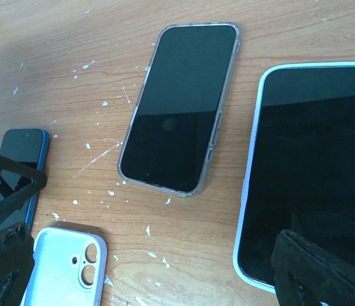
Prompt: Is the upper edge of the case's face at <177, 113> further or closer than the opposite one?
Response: further

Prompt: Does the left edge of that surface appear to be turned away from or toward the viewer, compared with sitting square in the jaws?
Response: away

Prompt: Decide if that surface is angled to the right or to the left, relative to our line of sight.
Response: left

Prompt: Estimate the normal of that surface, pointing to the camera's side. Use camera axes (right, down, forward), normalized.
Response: [-0.30, -0.26, -0.92]

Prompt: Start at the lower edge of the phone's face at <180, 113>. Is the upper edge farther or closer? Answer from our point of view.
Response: farther

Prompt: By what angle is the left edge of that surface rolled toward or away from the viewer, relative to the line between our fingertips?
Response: 22 degrees away

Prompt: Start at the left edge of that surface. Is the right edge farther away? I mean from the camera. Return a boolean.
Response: false

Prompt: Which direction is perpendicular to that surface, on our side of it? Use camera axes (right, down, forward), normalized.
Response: [-0.30, -0.26, -0.92]

